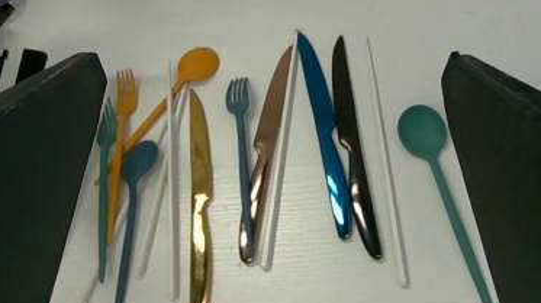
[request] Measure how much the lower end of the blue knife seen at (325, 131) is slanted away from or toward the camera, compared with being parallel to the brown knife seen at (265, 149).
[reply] 3° toward.
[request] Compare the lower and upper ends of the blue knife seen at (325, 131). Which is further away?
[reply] Upper.
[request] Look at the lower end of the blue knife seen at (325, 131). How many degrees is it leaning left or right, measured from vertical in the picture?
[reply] 12° right.
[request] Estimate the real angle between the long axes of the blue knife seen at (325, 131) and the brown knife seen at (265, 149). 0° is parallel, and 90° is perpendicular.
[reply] 18°.
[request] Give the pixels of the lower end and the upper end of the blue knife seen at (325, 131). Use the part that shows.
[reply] (348, 238) and (304, 32)
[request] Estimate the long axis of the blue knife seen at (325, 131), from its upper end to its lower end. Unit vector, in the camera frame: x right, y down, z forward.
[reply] [0.13, 0.90, -0.42]
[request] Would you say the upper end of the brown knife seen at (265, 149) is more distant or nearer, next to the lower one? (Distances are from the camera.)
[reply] More distant.
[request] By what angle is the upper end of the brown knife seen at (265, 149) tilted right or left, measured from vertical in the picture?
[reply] 10° right.
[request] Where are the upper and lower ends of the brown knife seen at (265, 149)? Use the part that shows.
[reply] (284, 45) and (245, 262)
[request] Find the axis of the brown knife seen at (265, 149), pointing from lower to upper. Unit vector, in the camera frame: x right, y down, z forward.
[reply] [0.17, -0.92, 0.35]
